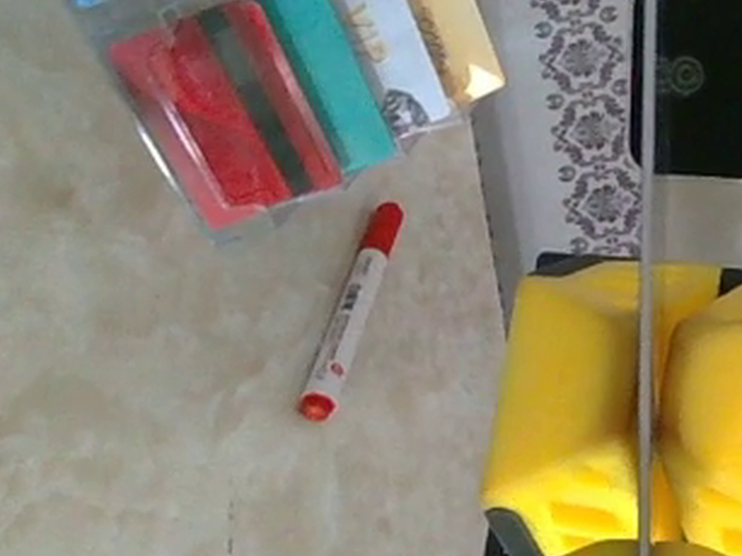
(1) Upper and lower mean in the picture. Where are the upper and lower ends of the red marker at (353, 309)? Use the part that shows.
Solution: (393, 203) and (311, 419)
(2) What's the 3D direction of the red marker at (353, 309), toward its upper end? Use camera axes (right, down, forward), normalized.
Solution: (0.25, -0.71, 0.66)
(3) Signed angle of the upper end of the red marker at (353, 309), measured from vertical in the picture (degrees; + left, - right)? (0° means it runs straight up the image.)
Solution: -21
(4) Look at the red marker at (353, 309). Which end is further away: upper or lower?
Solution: The upper end
